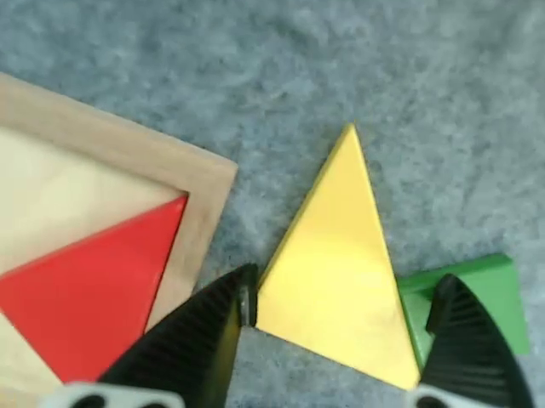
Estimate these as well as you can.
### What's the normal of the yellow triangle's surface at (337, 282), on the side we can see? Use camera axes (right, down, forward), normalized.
[-0.04, 0.35, -0.94]

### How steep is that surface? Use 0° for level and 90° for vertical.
1 degree

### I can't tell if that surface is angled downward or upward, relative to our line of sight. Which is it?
down

